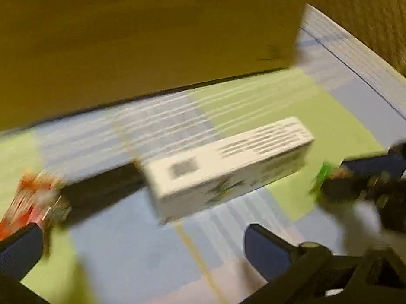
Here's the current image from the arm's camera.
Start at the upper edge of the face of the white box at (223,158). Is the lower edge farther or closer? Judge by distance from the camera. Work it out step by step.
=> Normal (right, down, forward): x=0.14, y=-0.59, z=-0.79
Result: Closer.
